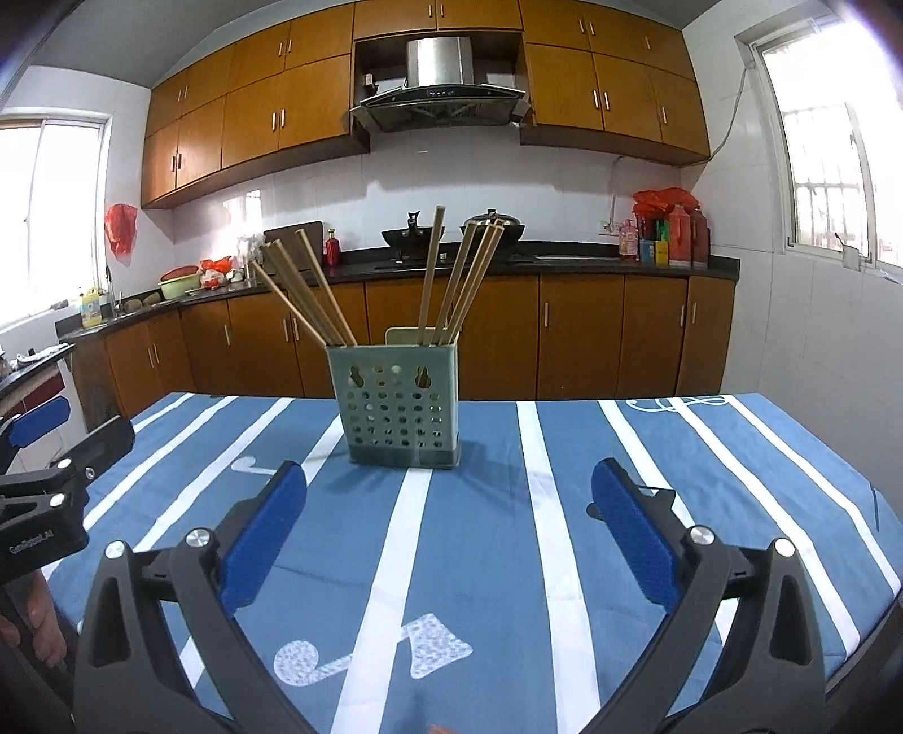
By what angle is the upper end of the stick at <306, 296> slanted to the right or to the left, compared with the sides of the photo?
to the left by 33°
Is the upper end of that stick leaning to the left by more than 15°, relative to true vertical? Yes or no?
yes
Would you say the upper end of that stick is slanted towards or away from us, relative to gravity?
towards us
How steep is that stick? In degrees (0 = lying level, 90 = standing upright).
62°
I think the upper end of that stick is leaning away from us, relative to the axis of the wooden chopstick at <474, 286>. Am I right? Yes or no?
yes
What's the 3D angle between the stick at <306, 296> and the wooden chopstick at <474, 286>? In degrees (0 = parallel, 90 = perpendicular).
41°
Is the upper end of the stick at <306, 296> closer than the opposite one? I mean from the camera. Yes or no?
yes
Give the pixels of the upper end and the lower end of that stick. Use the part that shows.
<272, 242> and <341, 349>
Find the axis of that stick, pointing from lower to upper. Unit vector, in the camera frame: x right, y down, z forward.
[-0.36, -0.71, -0.61]
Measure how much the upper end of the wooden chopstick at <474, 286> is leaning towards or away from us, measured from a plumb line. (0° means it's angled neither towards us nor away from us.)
towards us by 18°
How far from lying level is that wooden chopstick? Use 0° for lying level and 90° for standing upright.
61°
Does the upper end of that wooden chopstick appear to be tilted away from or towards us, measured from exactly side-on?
towards us
